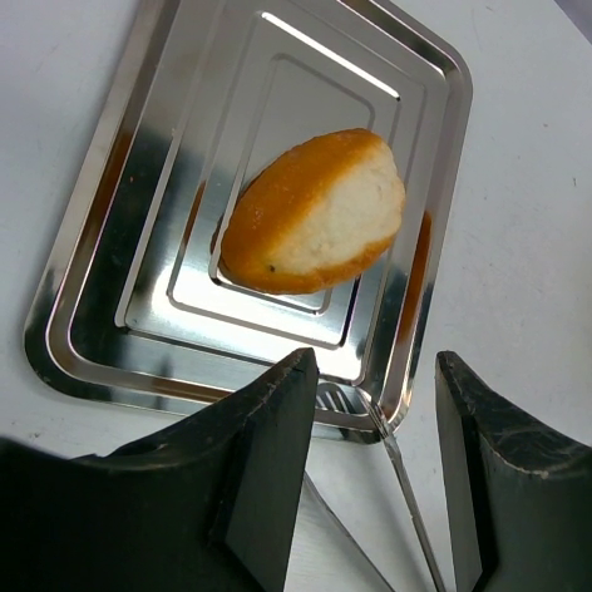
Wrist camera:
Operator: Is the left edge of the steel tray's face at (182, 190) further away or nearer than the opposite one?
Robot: Nearer
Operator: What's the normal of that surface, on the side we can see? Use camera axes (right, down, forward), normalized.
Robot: (0.37, -0.07, -0.93)
